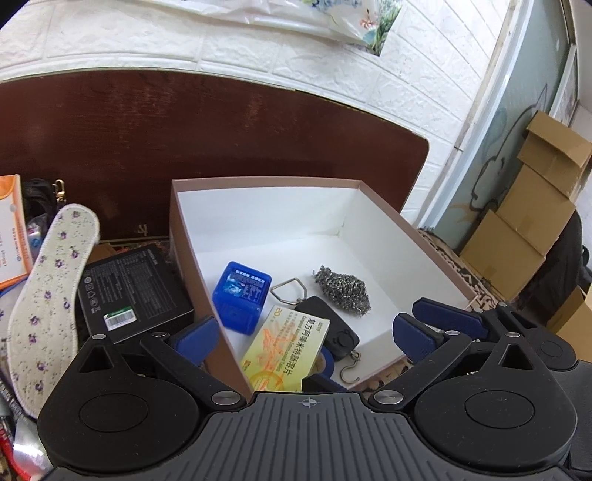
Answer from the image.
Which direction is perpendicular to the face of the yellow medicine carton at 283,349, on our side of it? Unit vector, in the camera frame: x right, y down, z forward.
x=-0.01, y=-0.78, z=-0.63
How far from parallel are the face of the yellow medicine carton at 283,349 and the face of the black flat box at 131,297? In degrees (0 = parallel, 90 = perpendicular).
18 degrees.
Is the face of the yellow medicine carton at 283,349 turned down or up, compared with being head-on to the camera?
Up.
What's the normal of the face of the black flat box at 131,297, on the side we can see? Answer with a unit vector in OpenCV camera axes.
x=0.30, y=-0.74, z=-0.60
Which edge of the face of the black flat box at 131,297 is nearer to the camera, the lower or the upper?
Lower.
